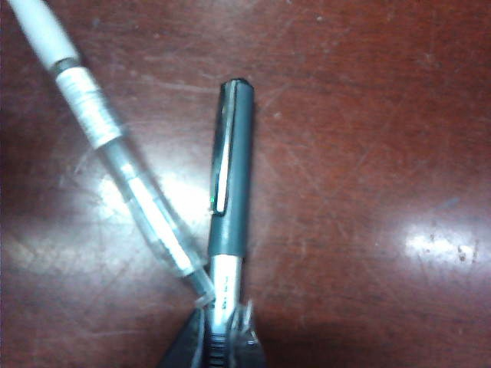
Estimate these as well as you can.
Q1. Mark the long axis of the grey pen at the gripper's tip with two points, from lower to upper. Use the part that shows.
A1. x=219, y=367 and x=237, y=78

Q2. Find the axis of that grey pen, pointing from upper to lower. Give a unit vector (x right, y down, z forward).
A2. (-0.05, 0.98, -0.21)

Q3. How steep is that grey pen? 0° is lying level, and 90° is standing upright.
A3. 2°

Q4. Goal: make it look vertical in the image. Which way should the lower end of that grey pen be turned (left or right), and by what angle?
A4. turn it right by 4°

